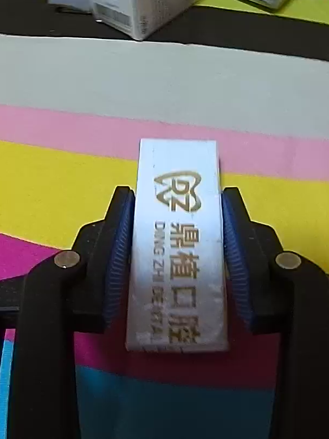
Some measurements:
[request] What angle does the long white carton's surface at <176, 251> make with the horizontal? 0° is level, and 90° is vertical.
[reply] 2°
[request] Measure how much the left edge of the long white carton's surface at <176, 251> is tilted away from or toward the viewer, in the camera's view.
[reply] 0°
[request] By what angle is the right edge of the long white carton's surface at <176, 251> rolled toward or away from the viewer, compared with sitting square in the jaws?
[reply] toward by 1°
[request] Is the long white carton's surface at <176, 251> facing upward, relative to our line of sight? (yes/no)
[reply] yes
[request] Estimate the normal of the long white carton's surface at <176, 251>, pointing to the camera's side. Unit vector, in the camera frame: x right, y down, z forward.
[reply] [-0.03, -0.34, -0.94]
